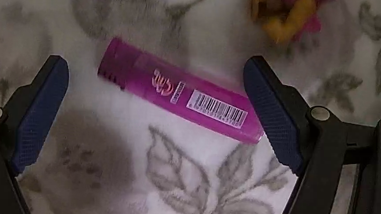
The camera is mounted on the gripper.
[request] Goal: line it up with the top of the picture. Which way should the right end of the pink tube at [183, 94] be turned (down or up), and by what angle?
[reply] Turn it up by 26°.
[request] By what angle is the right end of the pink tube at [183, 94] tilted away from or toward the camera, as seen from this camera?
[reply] Away by 10°.
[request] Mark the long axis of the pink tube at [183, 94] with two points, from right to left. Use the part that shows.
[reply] [265, 130] and [103, 52]
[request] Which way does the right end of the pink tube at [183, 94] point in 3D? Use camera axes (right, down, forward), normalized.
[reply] [0.88, 0.43, 0.20]
